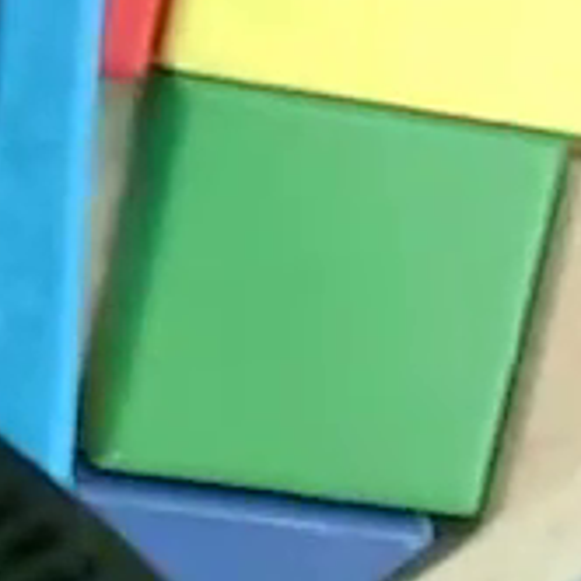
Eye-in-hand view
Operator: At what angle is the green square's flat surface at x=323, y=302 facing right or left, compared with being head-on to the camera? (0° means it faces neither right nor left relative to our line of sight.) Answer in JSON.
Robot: {"direction": "right", "degrees": 21}
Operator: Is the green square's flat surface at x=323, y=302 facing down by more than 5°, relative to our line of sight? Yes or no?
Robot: Yes.
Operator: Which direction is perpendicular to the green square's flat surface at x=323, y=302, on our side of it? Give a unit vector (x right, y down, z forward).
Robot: [0.33, 0.28, -0.90]
